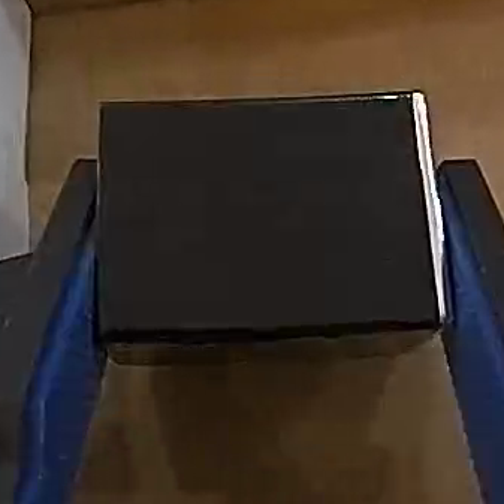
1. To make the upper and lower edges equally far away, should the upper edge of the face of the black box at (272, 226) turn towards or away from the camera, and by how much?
turn it 15 degrees towards the camera
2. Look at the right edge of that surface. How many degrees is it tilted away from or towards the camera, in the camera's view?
0 degrees
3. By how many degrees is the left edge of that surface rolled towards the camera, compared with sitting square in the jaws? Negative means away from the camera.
-1
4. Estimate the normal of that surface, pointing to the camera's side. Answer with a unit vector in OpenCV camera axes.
[-0.03, -0.22, -0.97]
